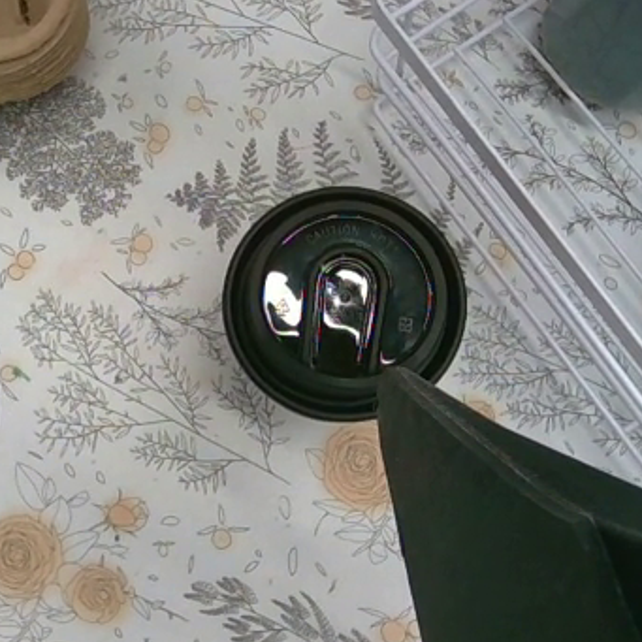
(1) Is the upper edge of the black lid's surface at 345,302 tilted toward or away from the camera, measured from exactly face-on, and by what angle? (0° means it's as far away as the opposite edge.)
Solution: 13 degrees away from the camera.
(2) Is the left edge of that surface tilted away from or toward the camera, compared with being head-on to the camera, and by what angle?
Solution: 6 degrees toward the camera.
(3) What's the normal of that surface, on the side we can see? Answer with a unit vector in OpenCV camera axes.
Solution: [0.07, -0.20, -0.98]
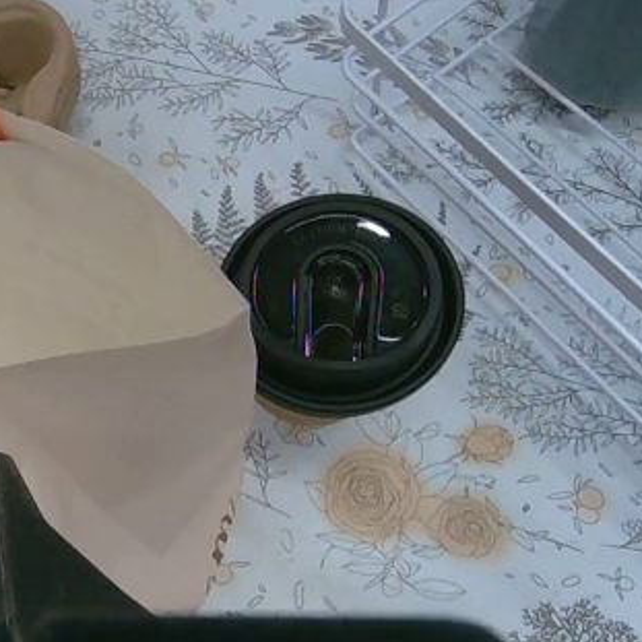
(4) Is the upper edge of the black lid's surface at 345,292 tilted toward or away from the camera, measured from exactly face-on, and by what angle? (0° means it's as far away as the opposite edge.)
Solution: 22 degrees away from the camera.
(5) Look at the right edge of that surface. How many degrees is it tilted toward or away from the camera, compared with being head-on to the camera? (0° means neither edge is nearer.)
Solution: 6 degrees away from the camera.
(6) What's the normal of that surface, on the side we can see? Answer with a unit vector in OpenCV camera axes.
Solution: [0.08, -0.34, -0.94]
